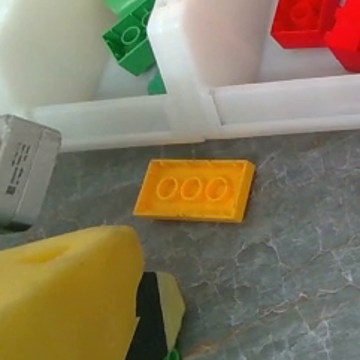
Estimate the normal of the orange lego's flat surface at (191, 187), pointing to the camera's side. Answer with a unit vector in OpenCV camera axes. x=-0.57, y=-0.27, z=-0.77
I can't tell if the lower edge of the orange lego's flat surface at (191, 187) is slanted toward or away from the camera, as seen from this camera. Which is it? Toward.
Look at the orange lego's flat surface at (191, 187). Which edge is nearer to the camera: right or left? Right.
